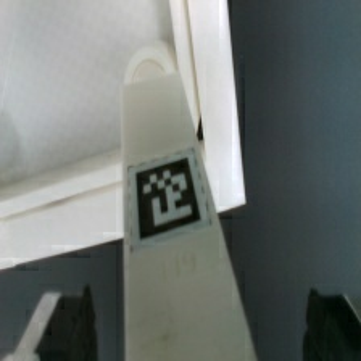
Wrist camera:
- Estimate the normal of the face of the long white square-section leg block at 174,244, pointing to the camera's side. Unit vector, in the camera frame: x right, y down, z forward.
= (-0.10, -0.77, -0.63)
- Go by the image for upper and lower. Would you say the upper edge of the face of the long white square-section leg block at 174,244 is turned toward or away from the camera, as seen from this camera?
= away
